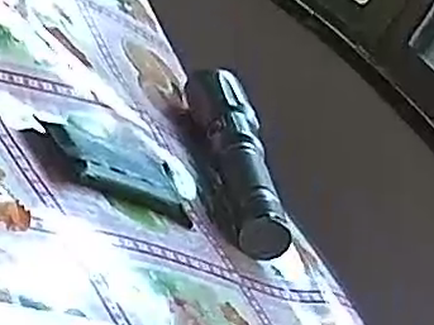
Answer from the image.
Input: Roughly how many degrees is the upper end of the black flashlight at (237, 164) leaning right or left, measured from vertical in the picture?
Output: 18° left
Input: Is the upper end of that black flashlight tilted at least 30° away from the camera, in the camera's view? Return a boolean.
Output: true
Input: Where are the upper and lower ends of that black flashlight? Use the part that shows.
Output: (202, 68) and (266, 262)
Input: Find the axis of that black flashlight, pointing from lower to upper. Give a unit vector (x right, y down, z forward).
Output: x=-0.16, y=-0.65, z=0.74
